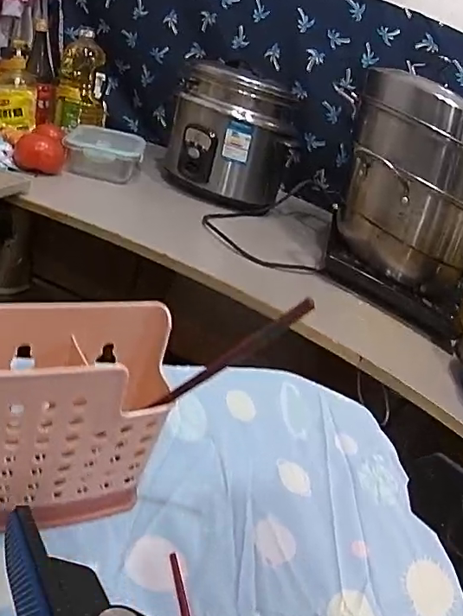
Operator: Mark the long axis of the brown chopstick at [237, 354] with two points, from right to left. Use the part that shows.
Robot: [313, 301] and [158, 404]
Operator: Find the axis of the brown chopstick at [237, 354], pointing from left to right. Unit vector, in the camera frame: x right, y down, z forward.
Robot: [0.80, -0.55, -0.25]
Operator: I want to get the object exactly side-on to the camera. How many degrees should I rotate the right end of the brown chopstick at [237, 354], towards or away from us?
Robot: Turn it away from us by 17 deg
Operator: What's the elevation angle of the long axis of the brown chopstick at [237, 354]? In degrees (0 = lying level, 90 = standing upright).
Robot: 56 deg
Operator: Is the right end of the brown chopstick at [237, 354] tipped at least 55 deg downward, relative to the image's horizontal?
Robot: No
